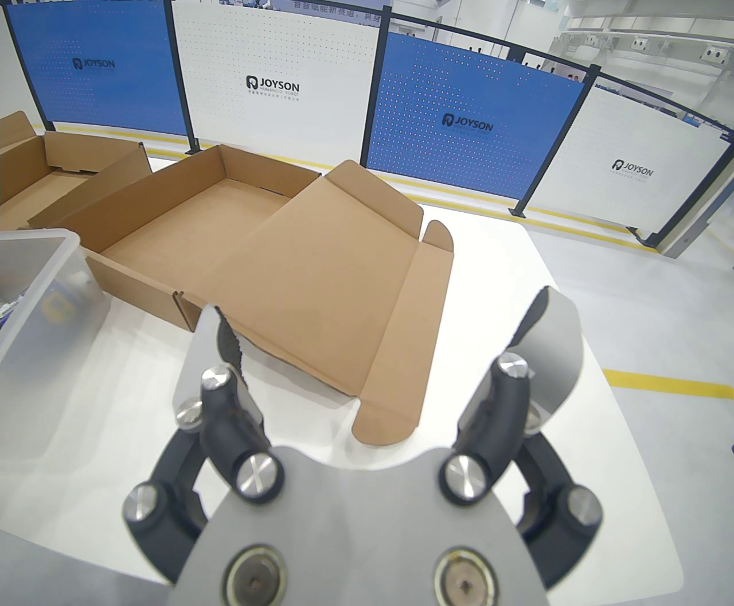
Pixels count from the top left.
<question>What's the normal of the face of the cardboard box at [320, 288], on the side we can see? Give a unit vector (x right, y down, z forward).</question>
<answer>[0.43, -0.50, -0.75]</answer>
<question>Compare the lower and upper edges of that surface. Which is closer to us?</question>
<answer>lower</answer>
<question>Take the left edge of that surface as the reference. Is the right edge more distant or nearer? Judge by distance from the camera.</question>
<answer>more distant</answer>
